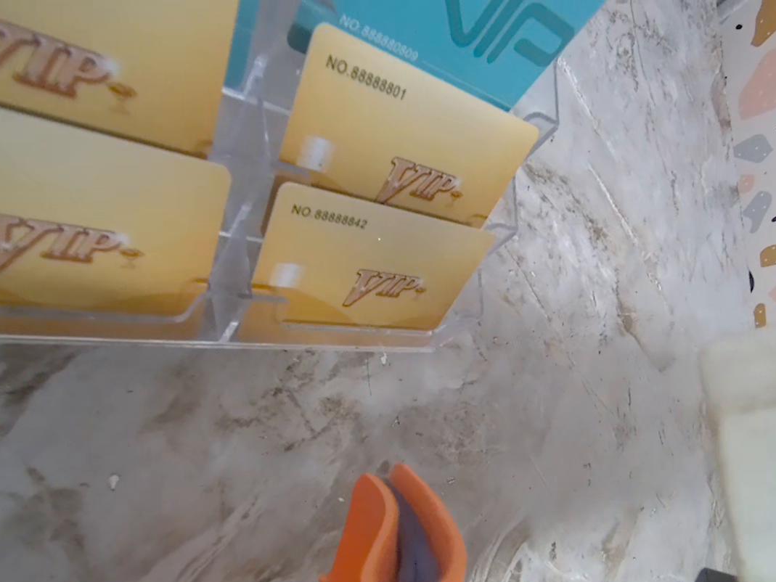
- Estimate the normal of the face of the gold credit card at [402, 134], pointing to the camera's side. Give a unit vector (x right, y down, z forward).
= (0.40, 0.66, -0.63)
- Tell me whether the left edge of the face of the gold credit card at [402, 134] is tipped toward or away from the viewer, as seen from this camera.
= Toward the viewer.
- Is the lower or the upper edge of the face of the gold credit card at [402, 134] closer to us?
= The upper edge.
